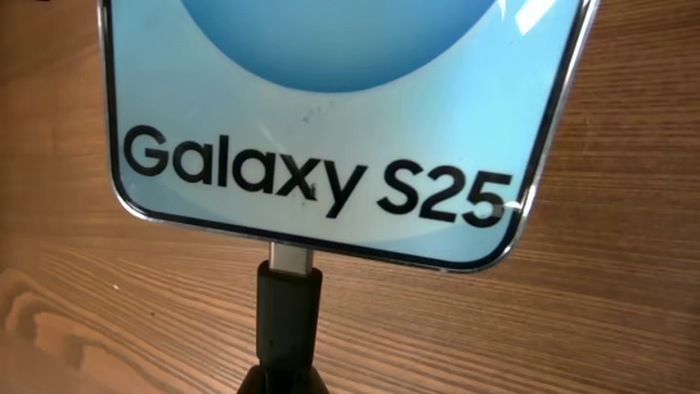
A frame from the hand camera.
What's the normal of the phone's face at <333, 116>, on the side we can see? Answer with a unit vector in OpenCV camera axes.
(-0.05, 0.22, -0.97)
